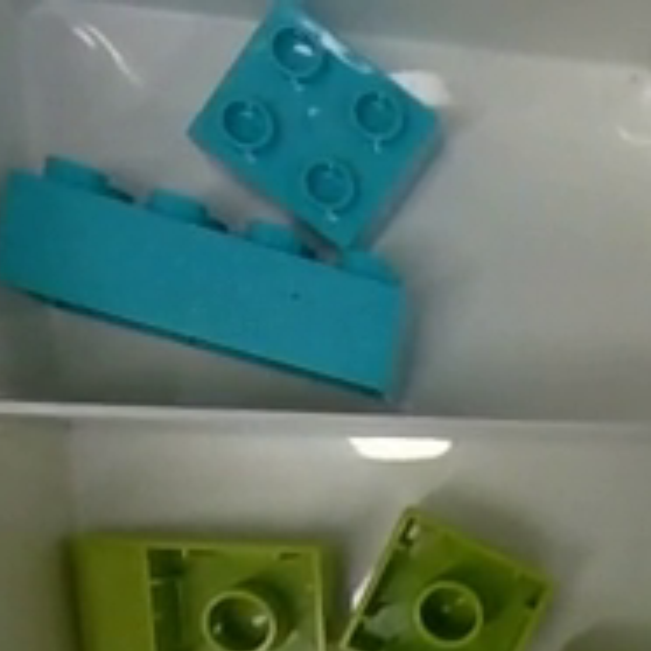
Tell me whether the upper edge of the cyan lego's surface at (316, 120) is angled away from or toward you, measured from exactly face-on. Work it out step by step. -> Normal (right, down, forward): x=-0.06, y=-0.08, z=-0.99
Result: away
